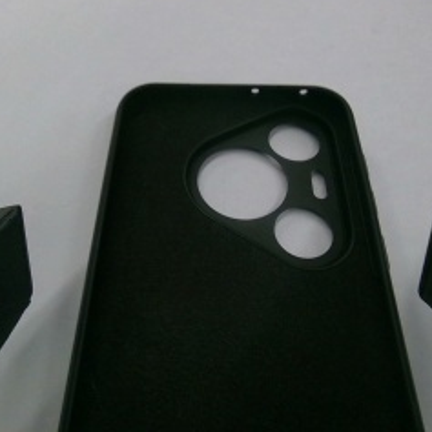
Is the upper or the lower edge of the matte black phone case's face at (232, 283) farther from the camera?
upper
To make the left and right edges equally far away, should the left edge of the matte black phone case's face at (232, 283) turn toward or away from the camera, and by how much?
turn it away from the camera by 7°
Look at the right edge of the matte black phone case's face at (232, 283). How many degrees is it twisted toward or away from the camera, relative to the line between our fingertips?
0°
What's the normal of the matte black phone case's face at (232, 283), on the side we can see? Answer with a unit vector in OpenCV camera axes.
(0.07, -0.52, -0.85)
